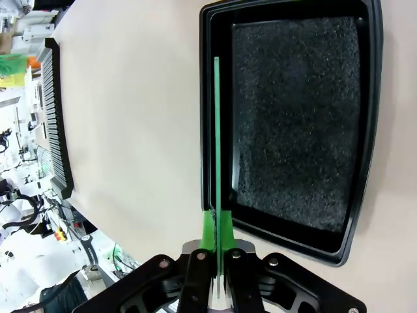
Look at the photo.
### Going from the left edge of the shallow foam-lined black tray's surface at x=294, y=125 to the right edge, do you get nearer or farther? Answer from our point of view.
Nearer

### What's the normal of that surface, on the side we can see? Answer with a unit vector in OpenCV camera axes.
(-0.68, 0.19, -0.70)

